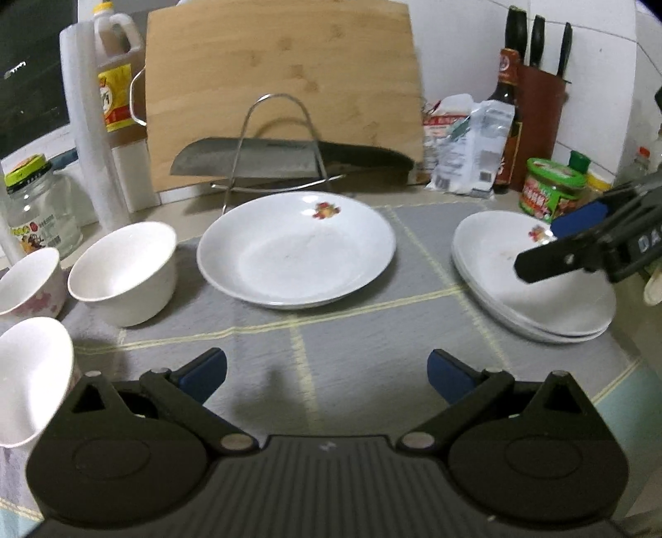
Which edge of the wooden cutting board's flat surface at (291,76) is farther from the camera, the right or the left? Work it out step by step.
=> Normal (right, down, forward): x=0.26, y=0.32, z=-0.91
Result: the right edge
